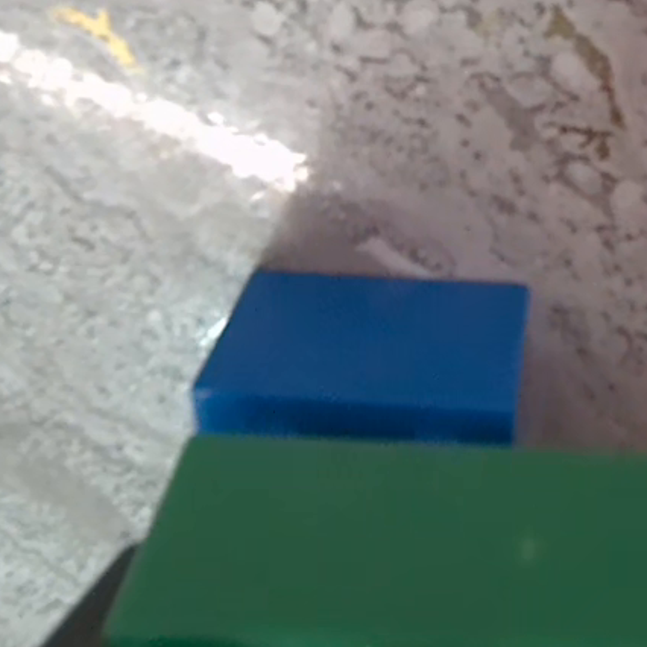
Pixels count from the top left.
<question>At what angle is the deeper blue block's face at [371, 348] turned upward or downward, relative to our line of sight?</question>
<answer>up by 47°</answer>
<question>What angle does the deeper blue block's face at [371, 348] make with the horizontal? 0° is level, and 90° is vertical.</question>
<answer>85°</answer>
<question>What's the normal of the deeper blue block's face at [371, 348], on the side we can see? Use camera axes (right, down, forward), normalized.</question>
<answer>x=-0.07, y=-0.75, z=-0.66</answer>
